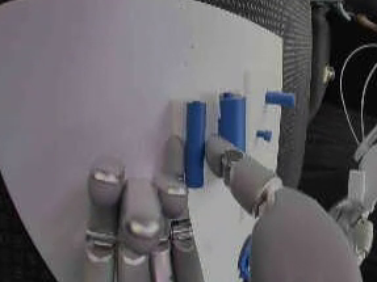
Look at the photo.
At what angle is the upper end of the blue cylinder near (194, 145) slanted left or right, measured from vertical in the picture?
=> 1 deg right
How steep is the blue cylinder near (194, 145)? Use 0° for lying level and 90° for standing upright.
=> 1 deg
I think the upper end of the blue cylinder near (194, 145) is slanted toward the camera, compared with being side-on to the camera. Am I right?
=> yep
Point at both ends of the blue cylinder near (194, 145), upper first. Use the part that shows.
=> (196, 101) and (194, 188)
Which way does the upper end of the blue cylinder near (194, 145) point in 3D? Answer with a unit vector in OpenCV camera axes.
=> x=0.02, y=-0.99, z=-0.14
